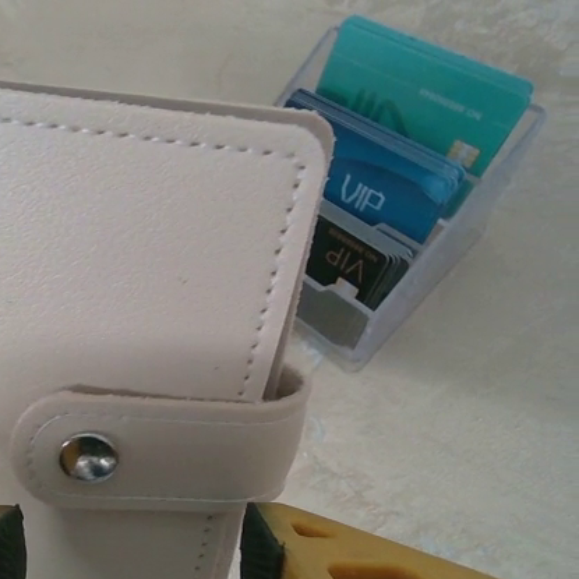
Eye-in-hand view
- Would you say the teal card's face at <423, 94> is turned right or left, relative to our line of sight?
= left
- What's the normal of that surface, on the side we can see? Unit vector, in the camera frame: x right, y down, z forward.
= (-0.52, 0.24, -0.82)
